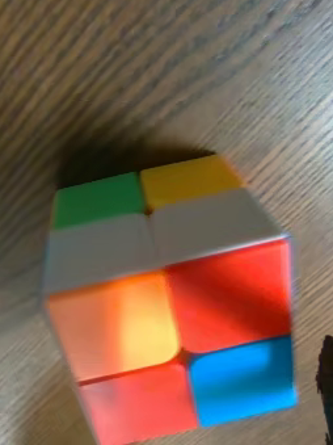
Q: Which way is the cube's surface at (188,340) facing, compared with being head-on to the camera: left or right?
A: Right
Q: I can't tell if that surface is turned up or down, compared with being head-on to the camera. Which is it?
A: Down
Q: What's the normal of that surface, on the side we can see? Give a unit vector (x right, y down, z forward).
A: [0.18, 0.45, -0.87]
